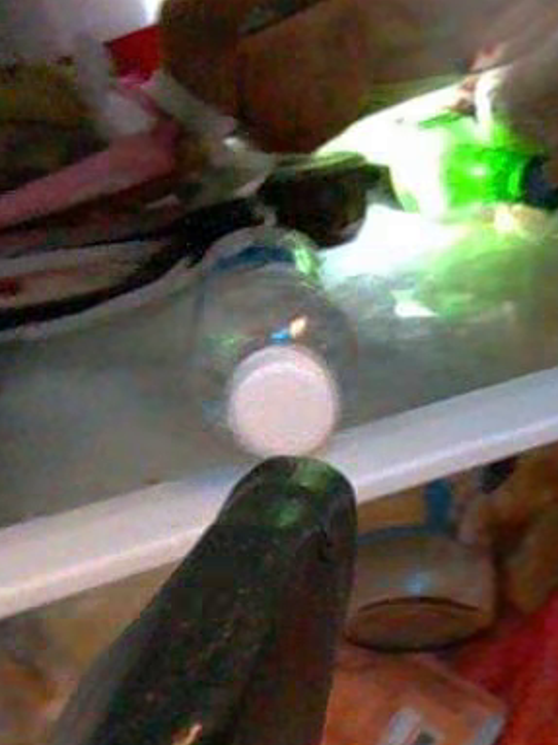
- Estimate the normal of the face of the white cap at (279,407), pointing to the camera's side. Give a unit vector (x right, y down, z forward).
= [0.22, 0.21, -0.95]
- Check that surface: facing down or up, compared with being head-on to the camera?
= down
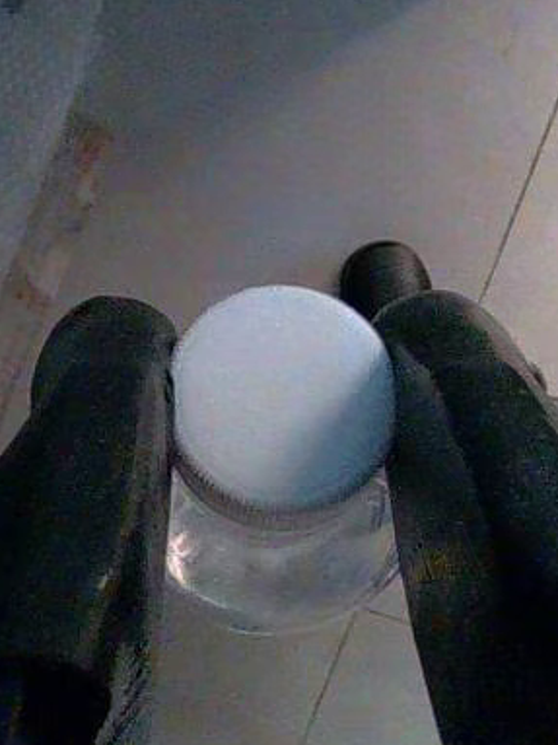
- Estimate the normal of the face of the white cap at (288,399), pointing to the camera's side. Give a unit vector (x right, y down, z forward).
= [-0.01, -0.34, -0.94]
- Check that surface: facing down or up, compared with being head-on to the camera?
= up
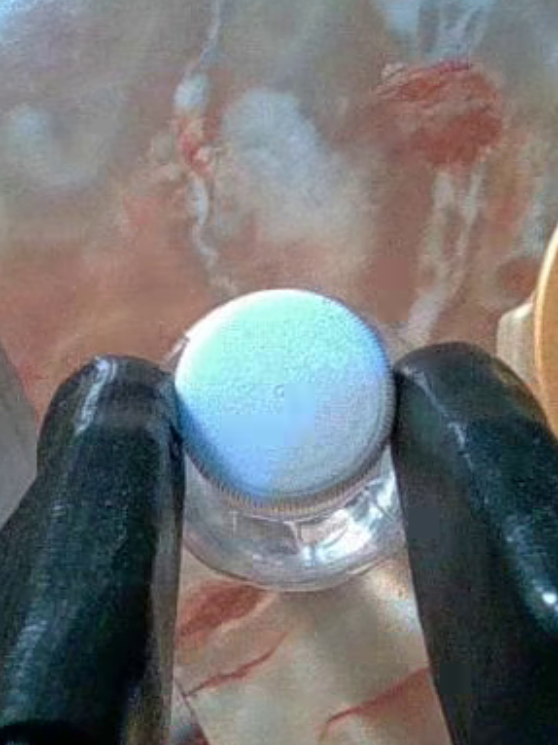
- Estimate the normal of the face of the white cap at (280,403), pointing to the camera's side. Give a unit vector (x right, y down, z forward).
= [0.03, -0.20, -0.98]
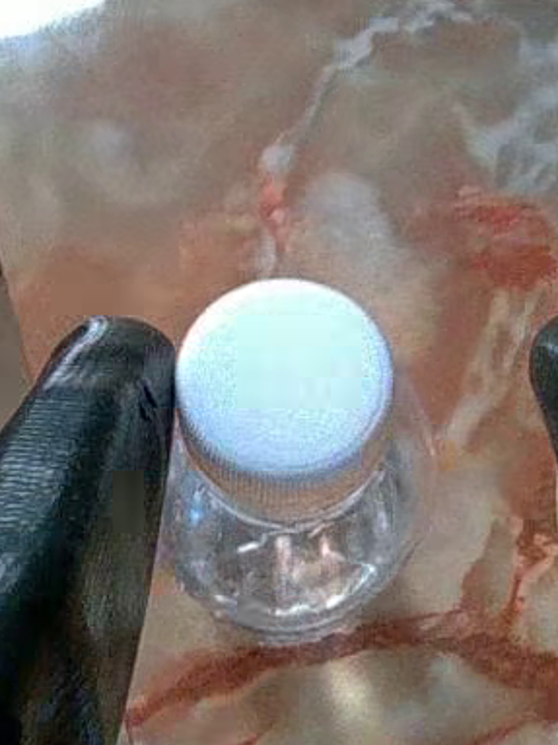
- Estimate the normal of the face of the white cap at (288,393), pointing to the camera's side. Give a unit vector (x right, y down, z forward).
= [0.04, -0.43, -0.90]
